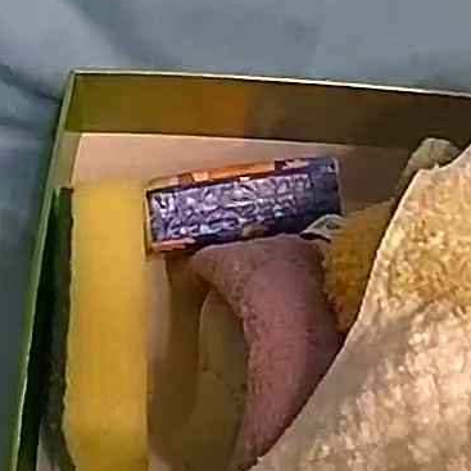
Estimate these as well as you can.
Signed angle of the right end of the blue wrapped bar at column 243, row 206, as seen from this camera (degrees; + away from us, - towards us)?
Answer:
8
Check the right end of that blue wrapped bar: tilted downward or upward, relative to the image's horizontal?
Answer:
upward
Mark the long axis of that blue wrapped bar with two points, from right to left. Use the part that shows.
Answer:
column 344, row 186 and column 142, row 227
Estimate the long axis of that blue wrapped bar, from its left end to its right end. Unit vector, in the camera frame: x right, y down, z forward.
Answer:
[0.97, -0.20, 0.11]
